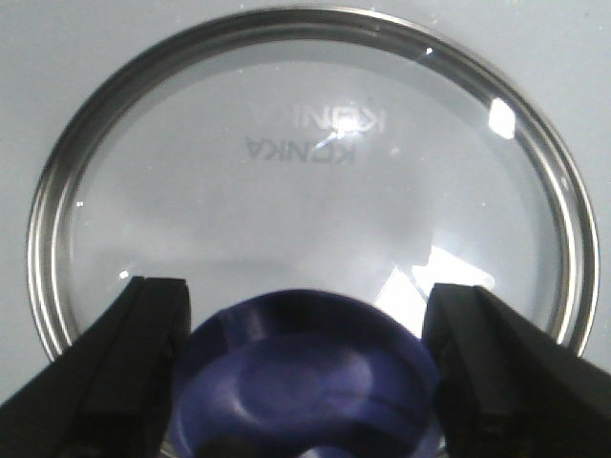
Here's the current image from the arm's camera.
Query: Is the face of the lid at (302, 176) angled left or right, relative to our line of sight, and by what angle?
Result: Left by 3°
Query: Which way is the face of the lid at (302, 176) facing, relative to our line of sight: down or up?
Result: Down
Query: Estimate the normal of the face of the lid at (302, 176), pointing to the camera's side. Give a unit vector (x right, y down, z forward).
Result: (-0.04, 0.34, -0.94)
